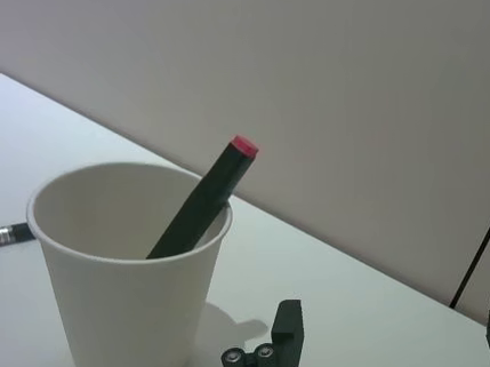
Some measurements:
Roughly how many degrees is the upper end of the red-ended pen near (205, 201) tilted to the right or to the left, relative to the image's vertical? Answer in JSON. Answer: {"direction": "right", "degrees": 36}
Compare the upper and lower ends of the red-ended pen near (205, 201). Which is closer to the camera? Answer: Upper.
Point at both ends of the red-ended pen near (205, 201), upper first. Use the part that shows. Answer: (250, 141) and (159, 265)
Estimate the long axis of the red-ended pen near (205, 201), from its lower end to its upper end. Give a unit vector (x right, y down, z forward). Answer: (0.58, -0.80, -0.16)
